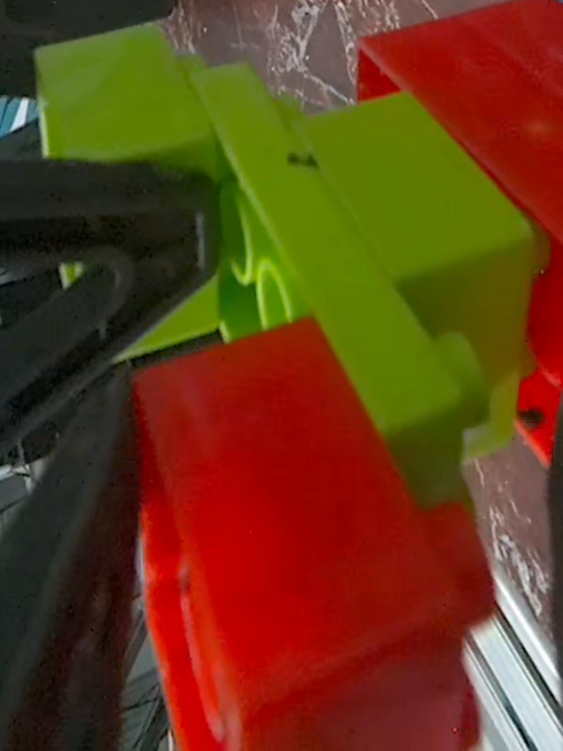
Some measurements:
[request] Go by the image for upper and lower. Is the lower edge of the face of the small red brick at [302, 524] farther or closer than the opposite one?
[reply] Closer
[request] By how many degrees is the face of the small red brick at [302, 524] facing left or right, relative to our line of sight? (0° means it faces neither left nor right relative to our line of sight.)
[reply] 2 degrees right
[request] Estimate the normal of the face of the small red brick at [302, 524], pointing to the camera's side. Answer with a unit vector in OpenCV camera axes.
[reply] x=0.02, y=-0.67, z=-0.74
